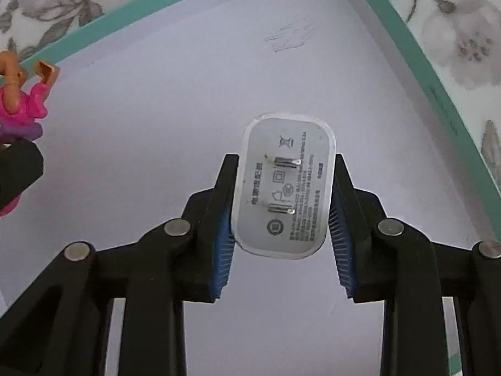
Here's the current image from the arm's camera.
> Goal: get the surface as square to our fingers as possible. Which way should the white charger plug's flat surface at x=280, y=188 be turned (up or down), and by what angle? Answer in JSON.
{"turn": "down", "degrees": 32}
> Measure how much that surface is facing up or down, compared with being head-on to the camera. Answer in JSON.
{"direction": "down", "degrees": 2}
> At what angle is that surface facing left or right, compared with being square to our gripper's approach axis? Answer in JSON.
{"direction": "none", "degrees": 0}
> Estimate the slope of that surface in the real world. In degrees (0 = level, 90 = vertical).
5 degrees
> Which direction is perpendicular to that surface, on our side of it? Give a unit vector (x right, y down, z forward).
(-0.08, 0.04, -1.00)
